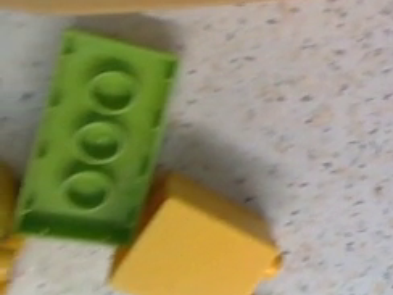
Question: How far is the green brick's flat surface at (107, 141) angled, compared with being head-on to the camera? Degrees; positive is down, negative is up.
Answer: 12

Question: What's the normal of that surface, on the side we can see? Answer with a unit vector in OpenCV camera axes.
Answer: [0.03, 0.22, -0.97]

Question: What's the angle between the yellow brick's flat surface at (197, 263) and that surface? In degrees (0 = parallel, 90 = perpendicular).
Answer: 0 deg.

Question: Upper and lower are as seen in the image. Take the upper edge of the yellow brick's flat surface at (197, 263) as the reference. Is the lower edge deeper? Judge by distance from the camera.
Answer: Yes.

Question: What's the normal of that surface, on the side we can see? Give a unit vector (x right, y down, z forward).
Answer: [0.02, 0.23, -0.97]

